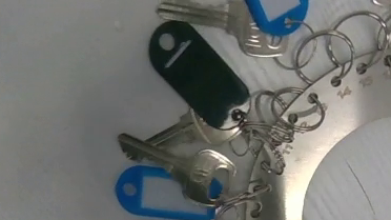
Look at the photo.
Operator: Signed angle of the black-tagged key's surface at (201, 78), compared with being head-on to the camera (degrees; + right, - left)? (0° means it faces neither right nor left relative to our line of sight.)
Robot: 0
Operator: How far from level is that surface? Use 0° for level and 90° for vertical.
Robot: 1°
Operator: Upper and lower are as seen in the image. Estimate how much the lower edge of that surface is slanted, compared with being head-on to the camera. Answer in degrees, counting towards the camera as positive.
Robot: -1
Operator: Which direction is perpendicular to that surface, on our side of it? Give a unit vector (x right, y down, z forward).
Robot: (0.00, 0.08, -1.00)
